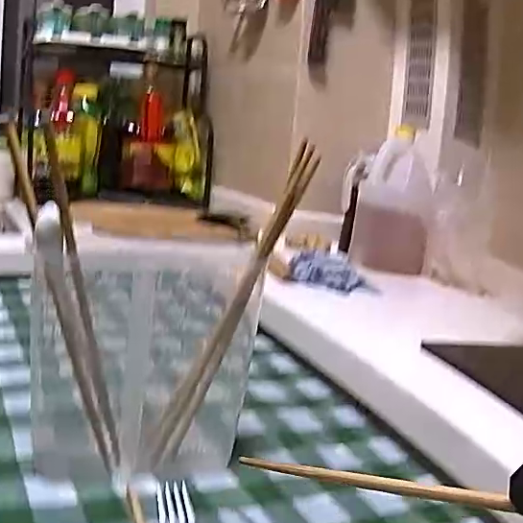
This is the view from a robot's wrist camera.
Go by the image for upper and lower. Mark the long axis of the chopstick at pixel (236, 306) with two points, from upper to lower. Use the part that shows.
(315, 144) and (151, 466)
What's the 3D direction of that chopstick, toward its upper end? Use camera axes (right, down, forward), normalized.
(0.46, -0.89, -0.08)
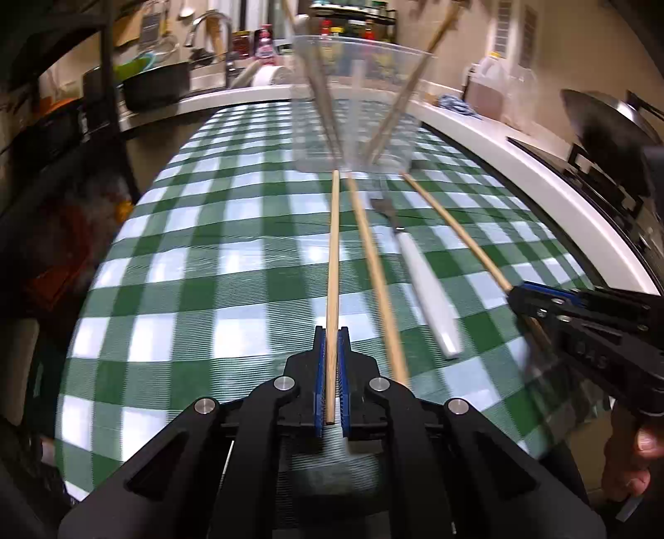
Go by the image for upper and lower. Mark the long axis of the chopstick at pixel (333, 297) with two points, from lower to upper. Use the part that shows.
(329, 424) and (336, 170)
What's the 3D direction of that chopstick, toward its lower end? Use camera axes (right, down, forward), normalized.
(-0.02, 0.70, -0.71)
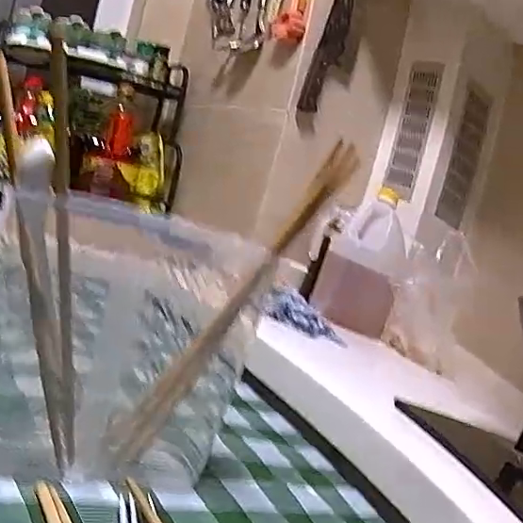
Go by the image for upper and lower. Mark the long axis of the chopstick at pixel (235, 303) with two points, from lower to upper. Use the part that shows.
(114, 464) and (352, 146)
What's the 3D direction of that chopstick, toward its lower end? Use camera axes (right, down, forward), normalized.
(-0.60, 0.80, -0.09)
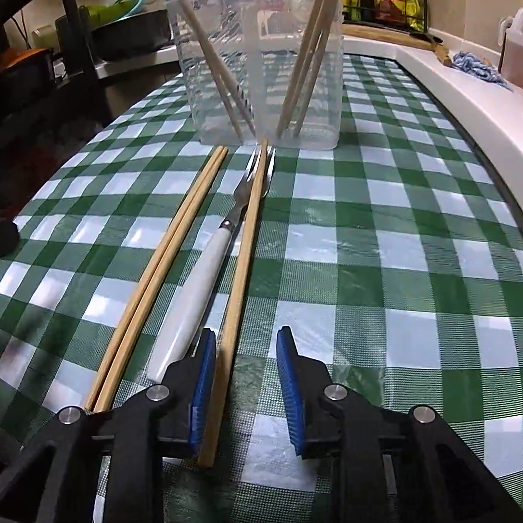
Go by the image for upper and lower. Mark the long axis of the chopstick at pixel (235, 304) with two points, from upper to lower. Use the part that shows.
(266, 139) and (204, 468)
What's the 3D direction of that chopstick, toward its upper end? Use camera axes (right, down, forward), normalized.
(0.11, -0.78, 0.61)
